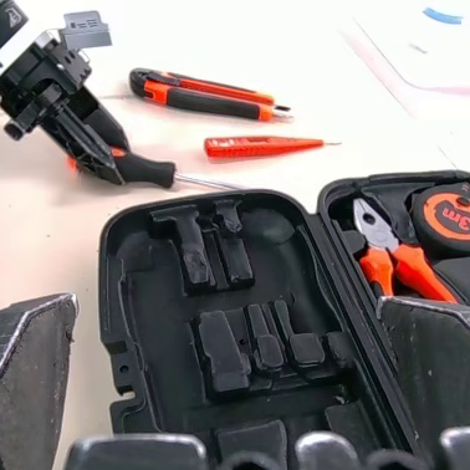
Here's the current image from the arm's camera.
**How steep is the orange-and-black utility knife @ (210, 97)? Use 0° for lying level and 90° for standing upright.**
5°

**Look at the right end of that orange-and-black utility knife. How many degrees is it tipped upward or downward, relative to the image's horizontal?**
down by 11°

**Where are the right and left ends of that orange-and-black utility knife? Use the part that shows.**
(290, 113) and (129, 81)

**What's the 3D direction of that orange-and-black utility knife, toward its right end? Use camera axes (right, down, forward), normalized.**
[0.98, 0.21, 0.03]

